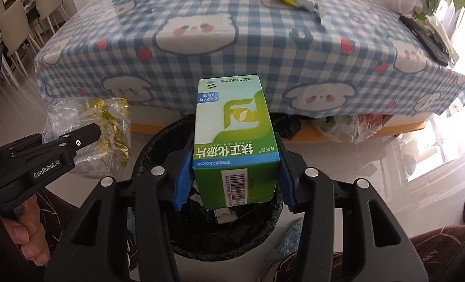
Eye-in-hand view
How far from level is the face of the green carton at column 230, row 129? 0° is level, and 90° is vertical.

7°.

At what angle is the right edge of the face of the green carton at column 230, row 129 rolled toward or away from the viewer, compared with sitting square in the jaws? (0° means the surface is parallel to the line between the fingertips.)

Toward the viewer by 2°.

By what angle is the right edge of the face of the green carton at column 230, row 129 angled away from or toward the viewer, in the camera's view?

Toward the viewer by 4°.

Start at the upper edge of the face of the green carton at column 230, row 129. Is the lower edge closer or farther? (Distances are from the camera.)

Closer.

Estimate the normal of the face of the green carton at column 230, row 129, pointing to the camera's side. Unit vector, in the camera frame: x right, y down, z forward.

[-0.05, -0.50, -0.86]

